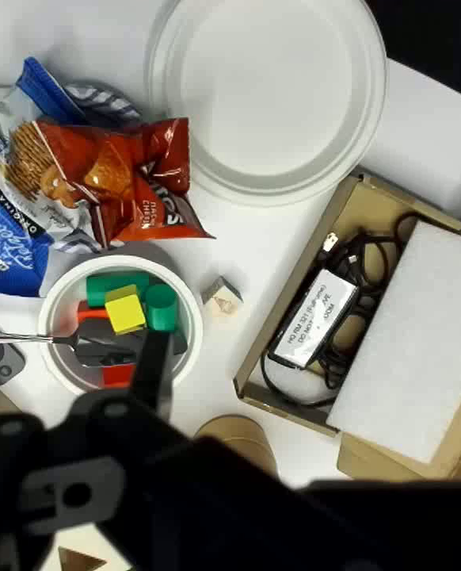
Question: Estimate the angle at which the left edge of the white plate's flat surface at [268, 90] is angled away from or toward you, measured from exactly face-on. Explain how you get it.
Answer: Normal (right, down, forward): (0.14, 0.33, -0.93)
Result: toward by 12°

